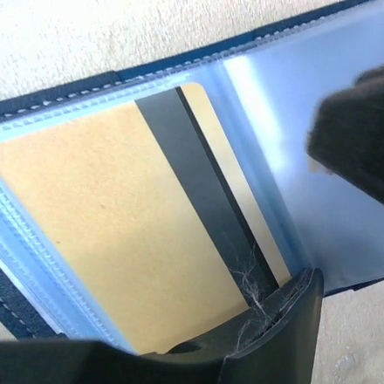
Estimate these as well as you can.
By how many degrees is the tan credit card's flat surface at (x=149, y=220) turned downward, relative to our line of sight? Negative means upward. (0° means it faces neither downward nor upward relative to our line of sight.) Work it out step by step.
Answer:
Normal (right, down, forward): (0.12, 0.16, -0.98)
Result: 13
